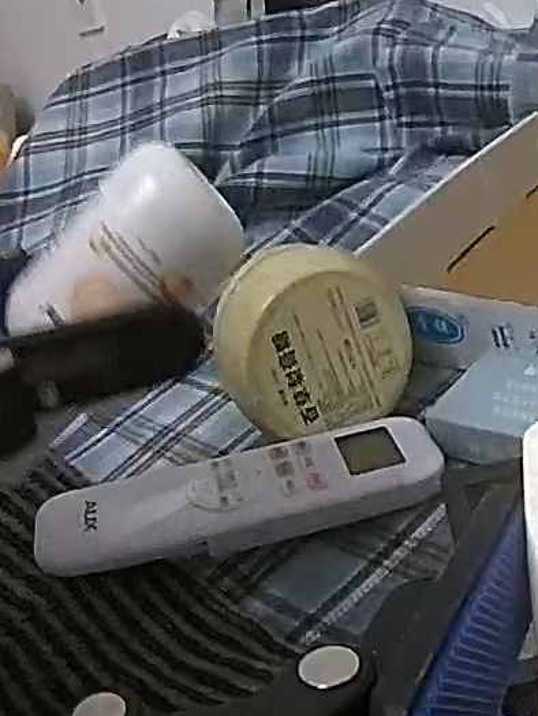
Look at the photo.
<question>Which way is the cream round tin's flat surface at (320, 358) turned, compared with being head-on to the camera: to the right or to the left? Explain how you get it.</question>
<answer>Normal (right, down, forward): x=0.28, y=0.26, z=-0.93
Result: right</answer>
